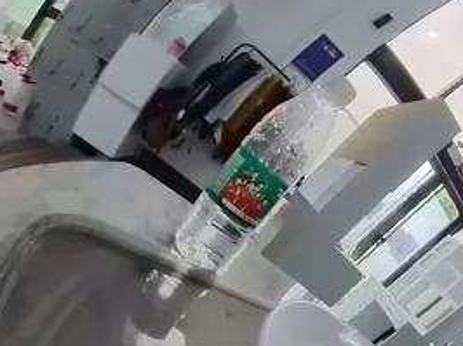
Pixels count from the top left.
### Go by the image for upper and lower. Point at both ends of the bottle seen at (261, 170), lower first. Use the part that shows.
(191, 262) and (346, 80)

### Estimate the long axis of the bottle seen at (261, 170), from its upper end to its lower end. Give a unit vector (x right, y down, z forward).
[-0.62, 0.78, -0.02]

